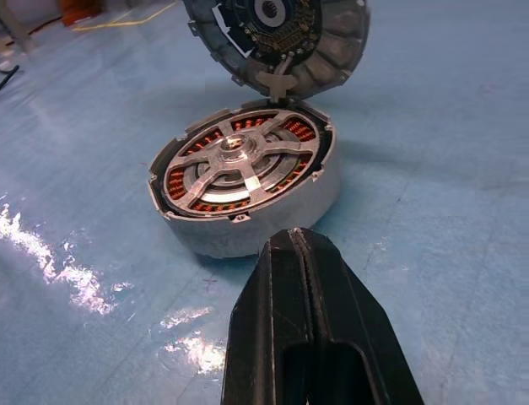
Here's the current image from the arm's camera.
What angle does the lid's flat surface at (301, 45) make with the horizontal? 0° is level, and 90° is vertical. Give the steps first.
Normal (right, down, forward): x=-0.43, y=0.69, z=-0.59
Up: x=-0.27, y=-0.68, z=-0.68
Result: 87 deg

